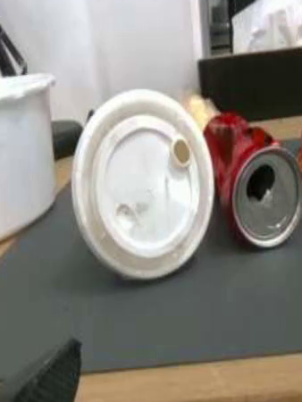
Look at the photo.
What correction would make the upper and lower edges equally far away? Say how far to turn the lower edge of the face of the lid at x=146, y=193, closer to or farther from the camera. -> Turn it 2° farther from the camera.
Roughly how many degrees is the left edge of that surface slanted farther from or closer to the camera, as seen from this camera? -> 5° closer to the camera.
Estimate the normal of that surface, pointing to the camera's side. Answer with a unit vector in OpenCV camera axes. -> x=0.10, y=-0.02, z=-0.99
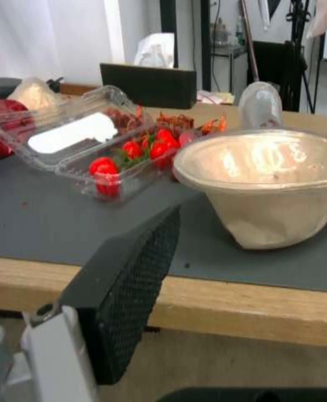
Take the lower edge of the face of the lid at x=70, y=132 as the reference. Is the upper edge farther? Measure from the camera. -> Yes.
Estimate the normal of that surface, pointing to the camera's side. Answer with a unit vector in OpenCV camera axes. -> x=0.20, y=-0.76, z=-0.62
